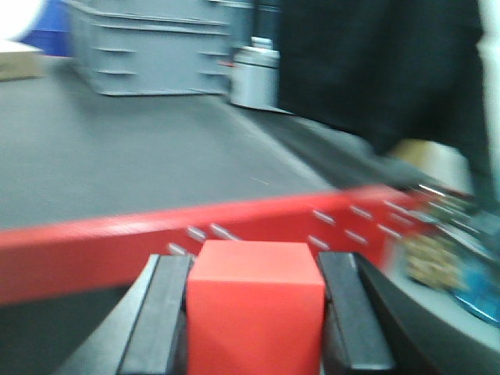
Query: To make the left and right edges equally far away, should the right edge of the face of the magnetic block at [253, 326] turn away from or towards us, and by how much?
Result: 0°
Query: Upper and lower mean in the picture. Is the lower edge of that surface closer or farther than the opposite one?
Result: farther
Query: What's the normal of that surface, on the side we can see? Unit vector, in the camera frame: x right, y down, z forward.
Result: (0.00, 0.20, -0.98)
